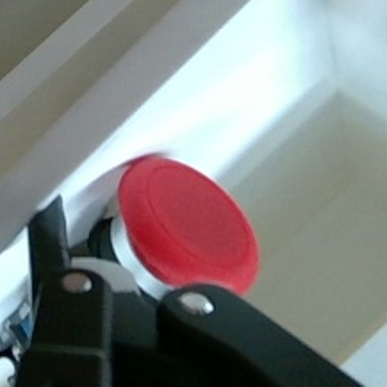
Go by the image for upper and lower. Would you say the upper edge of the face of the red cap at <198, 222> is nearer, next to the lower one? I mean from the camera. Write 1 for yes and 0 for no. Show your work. Normal (right, down, forward): (0.45, -0.55, -0.71)
Result: 0
